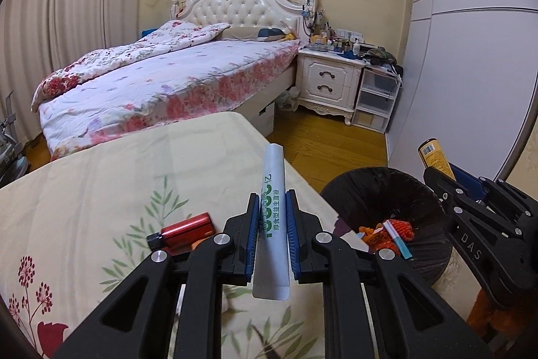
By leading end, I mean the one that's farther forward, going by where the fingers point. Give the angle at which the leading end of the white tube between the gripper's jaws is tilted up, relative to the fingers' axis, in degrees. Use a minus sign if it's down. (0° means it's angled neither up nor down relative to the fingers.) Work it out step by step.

Ends: upper (273, 144); lower (272, 300)
Axis, lower to upper (right, down, forward): (0.02, -0.84, 0.55)
Fingers: (0.00, -0.41, 0.91)
Result: 33

